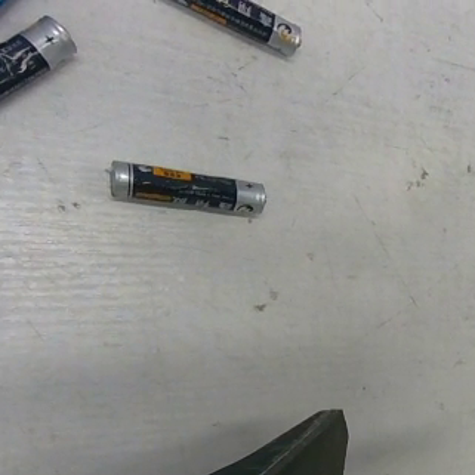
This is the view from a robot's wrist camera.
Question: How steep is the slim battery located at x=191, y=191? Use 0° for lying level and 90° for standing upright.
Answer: 0°

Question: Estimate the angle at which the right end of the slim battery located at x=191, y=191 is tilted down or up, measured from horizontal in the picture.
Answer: down by 9°

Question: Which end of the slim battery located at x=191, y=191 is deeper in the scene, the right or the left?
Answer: the right end

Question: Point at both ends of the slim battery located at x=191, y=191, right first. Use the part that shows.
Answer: x=265, y=202 and x=110, y=178

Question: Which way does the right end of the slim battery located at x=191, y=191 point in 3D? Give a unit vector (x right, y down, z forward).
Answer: [0.96, 0.08, 0.28]

